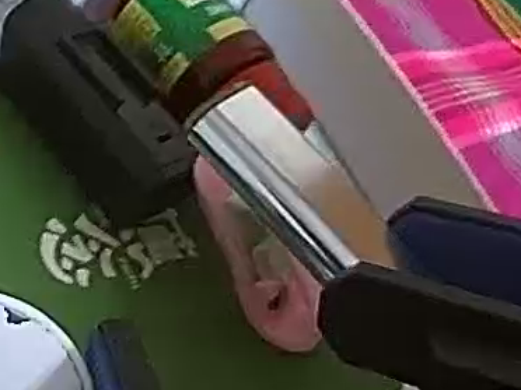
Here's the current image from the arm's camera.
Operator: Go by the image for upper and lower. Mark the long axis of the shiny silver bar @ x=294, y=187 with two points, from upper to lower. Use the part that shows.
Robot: x=215, y=95 and x=371, y=280
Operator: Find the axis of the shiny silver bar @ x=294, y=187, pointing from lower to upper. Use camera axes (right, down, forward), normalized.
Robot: [-0.65, -0.76, 0.07]
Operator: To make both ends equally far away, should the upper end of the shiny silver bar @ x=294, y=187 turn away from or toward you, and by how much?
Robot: turn it 3° toward me
